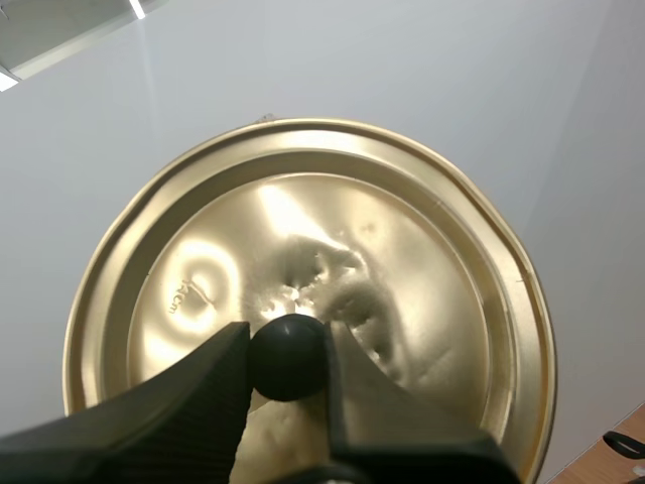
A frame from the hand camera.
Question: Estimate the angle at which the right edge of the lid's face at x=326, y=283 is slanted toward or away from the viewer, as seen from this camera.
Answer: 3 degrees toward

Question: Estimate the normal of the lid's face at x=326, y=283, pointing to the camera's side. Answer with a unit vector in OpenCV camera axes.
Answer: [-0.07, -0.15, -0.99]

